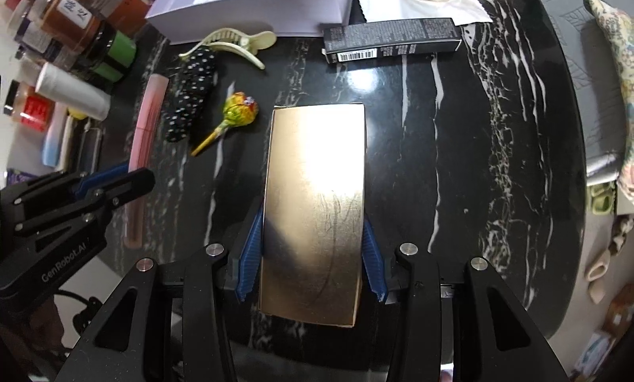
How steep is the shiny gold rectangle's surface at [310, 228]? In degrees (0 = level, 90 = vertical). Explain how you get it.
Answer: Normal (right, down, forward): [-0.20, -0.10, -0.98]
Up: [-0.20, -0.03, -0.98]
Result: 3°.
